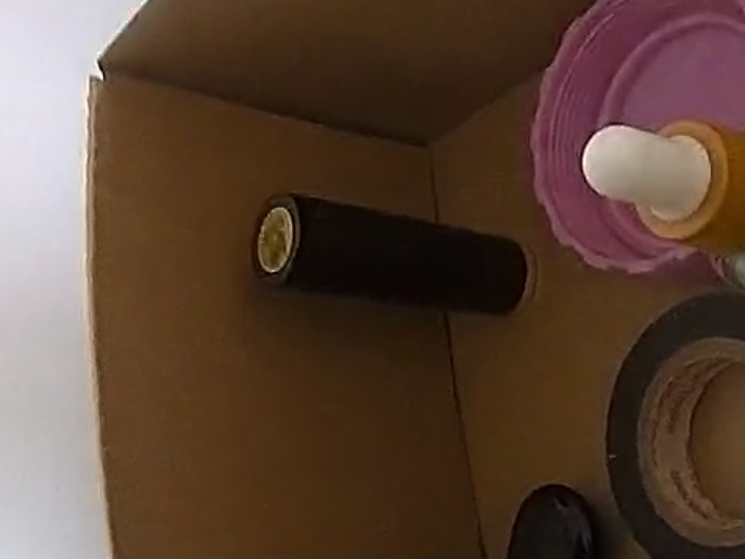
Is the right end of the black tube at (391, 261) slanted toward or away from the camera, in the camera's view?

Away.

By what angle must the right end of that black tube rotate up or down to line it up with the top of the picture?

Turn it 11 deg up.

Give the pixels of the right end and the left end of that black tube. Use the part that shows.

(530, 288) and (253, 233)

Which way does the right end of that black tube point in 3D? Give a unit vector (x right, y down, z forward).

(0.80, 0.14, 0.58)

